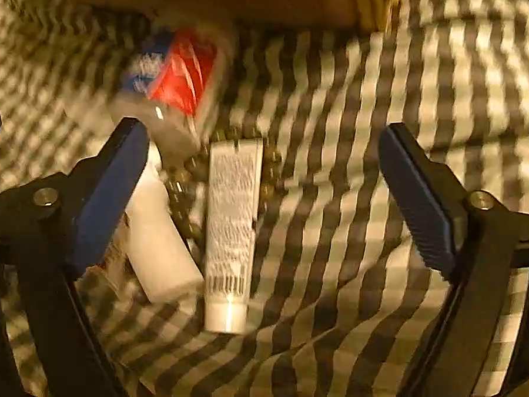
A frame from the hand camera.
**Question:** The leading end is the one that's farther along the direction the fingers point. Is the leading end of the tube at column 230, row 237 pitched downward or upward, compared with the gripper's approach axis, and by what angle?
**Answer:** 31 degrees upward

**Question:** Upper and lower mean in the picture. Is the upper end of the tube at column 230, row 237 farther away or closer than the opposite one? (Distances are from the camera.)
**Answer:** farther away

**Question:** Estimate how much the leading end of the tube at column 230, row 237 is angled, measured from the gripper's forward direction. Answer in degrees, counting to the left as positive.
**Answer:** -3

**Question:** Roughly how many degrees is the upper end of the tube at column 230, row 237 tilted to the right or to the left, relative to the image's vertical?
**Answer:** 4 degrees to the right

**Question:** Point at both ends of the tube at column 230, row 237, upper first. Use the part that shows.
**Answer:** column 239, row 138 and column 223, row 333

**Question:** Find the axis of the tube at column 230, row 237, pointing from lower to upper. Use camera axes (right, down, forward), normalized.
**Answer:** (0.04, -0.95, 0.30)

